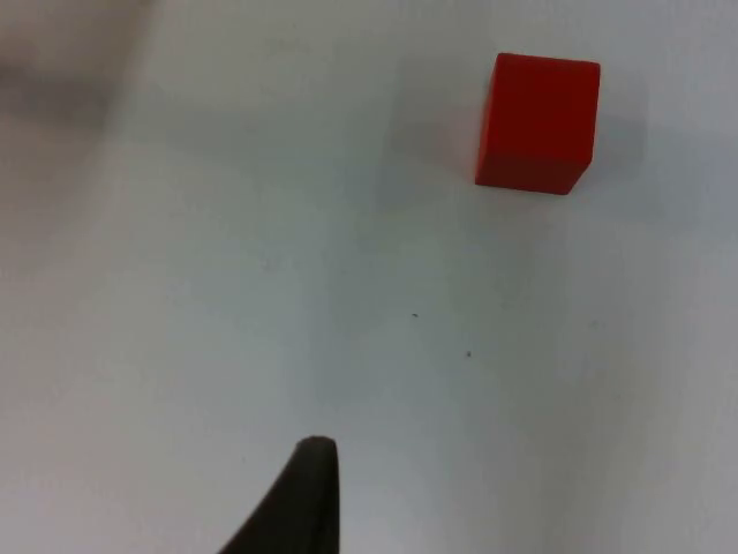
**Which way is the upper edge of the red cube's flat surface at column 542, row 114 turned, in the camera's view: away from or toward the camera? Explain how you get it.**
Normal (right, down, forward): [-0.07, -0.22, -0.97]
Result: away from the camera

